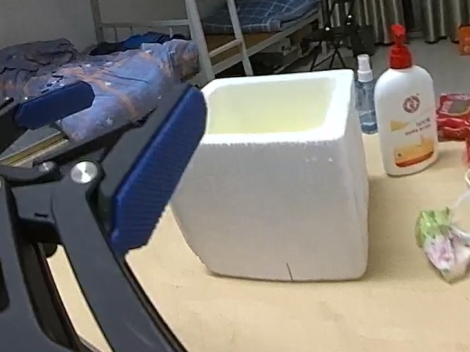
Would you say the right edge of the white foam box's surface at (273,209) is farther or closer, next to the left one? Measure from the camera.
Closer.

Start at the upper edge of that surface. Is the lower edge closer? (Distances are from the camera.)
Nope.

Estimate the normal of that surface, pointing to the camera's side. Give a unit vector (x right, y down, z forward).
(-0.31, 0.53, -0.79)

